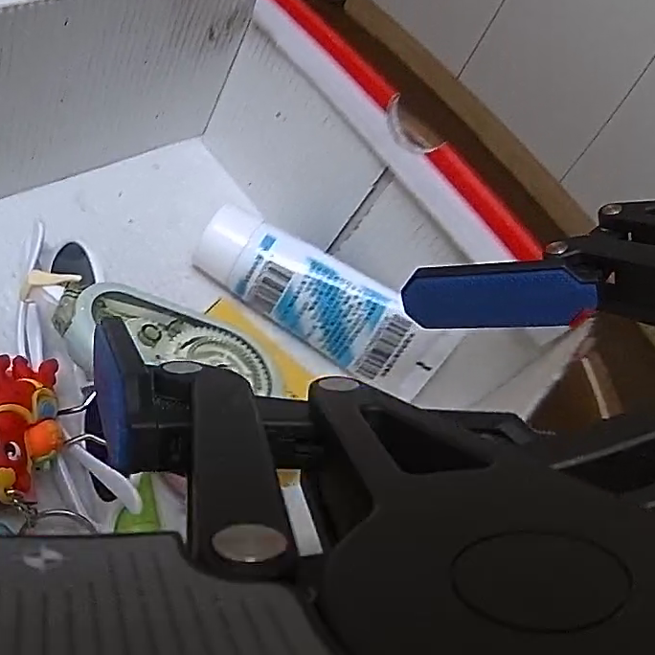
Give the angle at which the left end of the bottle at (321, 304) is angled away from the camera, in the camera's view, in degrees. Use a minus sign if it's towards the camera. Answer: -7
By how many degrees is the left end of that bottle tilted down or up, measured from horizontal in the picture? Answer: up by 34 degrees
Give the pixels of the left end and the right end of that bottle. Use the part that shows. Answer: (207, 227) and (433, 382)
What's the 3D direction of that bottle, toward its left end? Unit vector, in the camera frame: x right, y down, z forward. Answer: (-0.82, -0.56, -0.15)
